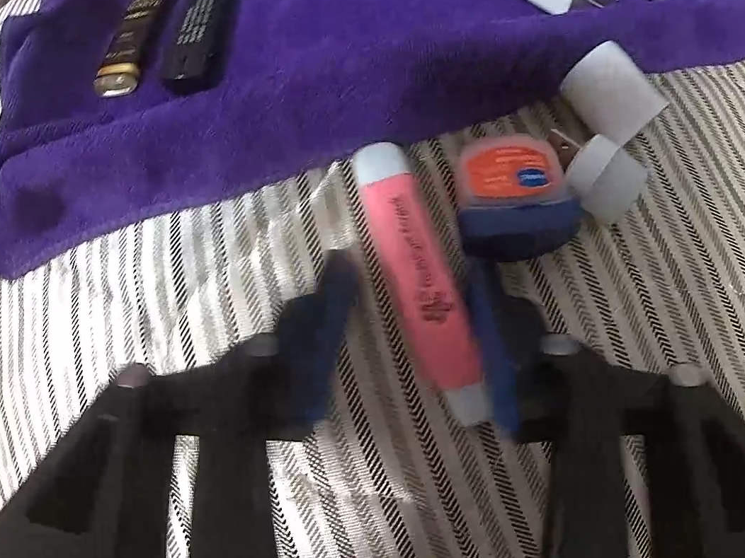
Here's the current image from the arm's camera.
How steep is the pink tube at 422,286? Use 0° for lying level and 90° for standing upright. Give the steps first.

Ends: upper 369,146; lower 477,424
Axis, lower to upper (right, down, forward): (-0.32, -0.93, 0.20)
Up: (-0.06, -0.22, -0.97)
Result: 1 degree

